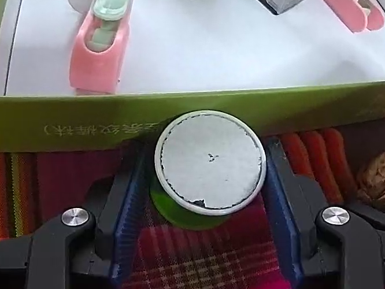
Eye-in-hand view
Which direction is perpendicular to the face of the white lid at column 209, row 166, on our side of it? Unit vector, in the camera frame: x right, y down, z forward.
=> [0.13, -0.41, -0.90]
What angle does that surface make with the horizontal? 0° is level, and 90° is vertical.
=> 5 deg
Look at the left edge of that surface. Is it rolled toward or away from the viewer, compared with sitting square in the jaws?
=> Toward the viewer
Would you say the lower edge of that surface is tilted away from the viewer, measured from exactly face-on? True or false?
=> False
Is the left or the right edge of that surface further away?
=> The right edge
